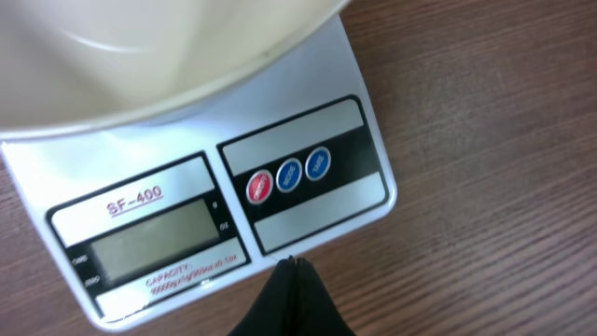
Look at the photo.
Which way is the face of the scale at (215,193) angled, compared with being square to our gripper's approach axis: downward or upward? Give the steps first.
Normal (right, down, forward): x=0.18, y=0.10, z=-0.98
Fingers: x=0.00, y=-0.44, z=0.90
Result: Up.
